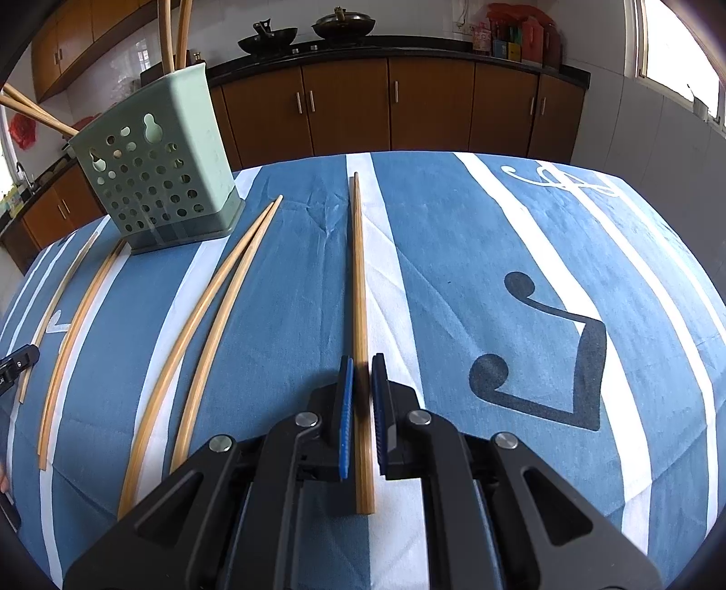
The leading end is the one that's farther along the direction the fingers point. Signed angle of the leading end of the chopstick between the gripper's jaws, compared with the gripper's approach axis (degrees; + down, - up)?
-35
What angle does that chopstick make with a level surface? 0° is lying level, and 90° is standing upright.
0 degrees.
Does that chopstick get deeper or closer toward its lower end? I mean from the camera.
Closer.
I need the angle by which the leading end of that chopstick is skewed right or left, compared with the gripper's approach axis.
2 degrees left.
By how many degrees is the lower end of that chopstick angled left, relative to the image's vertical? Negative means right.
-2
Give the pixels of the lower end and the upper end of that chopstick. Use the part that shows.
<365, 514> and <356, 172>
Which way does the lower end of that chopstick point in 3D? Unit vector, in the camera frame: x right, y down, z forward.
[0.03, 0.76, -0.64]
